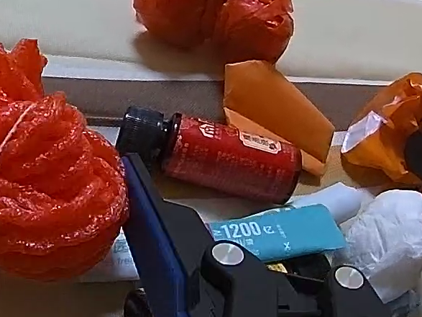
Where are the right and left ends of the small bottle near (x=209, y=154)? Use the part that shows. (x=296, y=183) and (x=121, y=124)
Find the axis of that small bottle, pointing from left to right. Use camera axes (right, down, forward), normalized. [0.93, 0.32, 0.16]
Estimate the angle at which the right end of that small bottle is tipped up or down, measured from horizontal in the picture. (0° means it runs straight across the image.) Down by 18 degrees
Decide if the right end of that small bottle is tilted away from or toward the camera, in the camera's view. Away from the camera
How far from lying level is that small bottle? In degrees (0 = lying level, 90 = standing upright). 2 degrees
